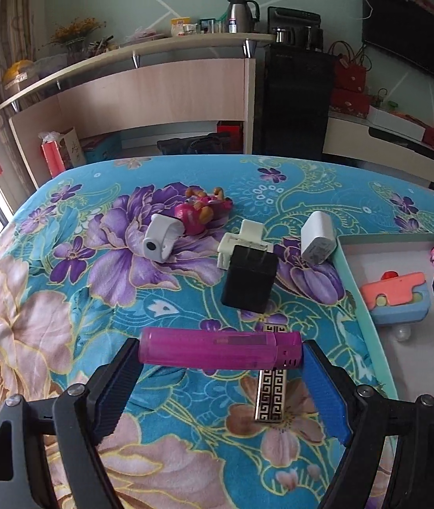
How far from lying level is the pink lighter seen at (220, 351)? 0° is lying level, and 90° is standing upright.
3 degrees.

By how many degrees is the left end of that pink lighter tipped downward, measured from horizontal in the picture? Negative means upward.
-3

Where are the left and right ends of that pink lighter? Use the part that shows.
(139, 344) and (301, 352)

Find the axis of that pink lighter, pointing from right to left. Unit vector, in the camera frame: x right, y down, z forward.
(-1.00, -0.05, 0.02)

